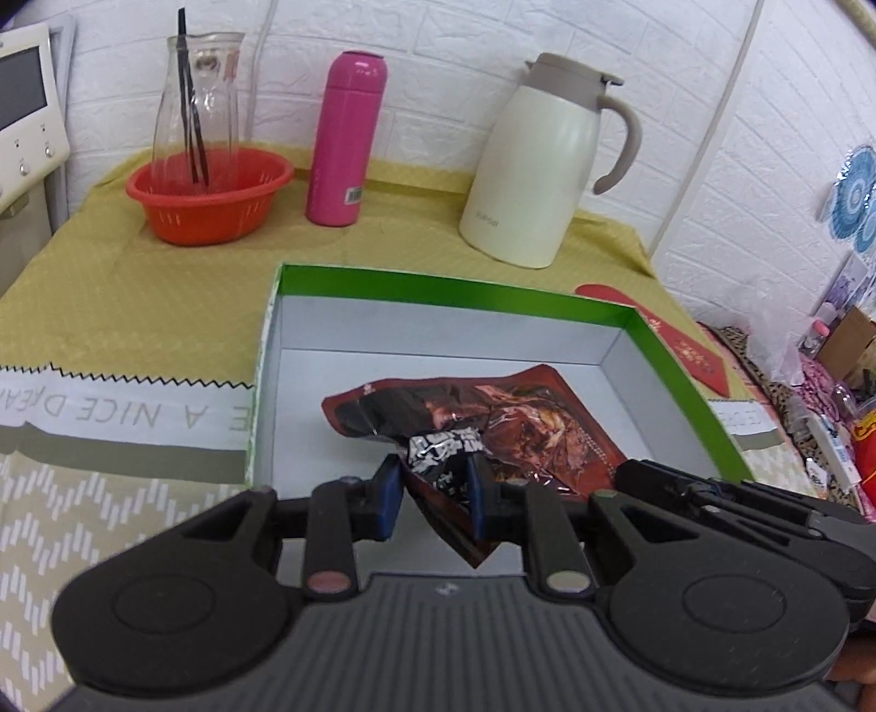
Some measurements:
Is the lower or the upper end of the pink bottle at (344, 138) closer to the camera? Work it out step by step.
Ends: lower (328, 227); upper (365, 51)
Axis, upper to lower (right, down, forward): x=-0.25, y=0.76, z=0.59
Result: The upper end
